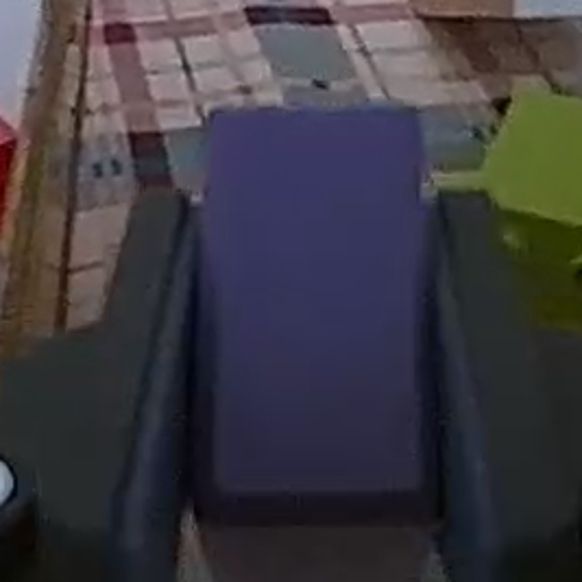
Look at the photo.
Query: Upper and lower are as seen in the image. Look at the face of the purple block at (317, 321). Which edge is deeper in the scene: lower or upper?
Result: Upper.
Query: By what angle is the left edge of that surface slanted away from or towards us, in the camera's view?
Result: 1° away.
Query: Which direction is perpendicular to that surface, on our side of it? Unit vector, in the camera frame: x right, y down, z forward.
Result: [-0.04, -0.46, -0.88]
